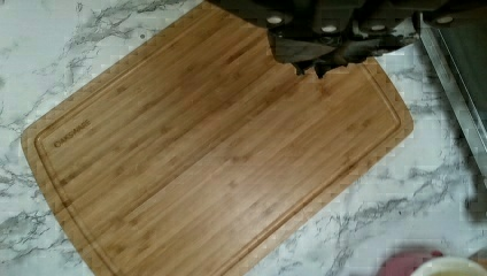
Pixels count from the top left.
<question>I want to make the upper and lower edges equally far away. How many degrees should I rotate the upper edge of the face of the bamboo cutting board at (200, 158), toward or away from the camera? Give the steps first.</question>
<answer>Normal (right, down, forward): (0.01, -0.15, -0.99)
Result: turn it 5 degrees toward the camera</answer>
